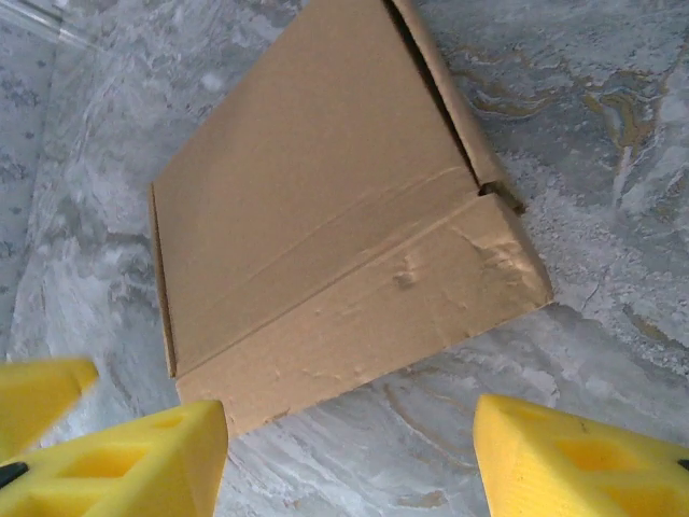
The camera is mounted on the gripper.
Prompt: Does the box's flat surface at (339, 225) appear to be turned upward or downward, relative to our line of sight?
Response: upward

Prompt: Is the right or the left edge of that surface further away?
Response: the left edge

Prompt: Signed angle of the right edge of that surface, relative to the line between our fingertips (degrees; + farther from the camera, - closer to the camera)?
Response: -38

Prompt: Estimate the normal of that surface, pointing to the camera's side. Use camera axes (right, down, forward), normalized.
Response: [-0.62, -0.12, -0.77]

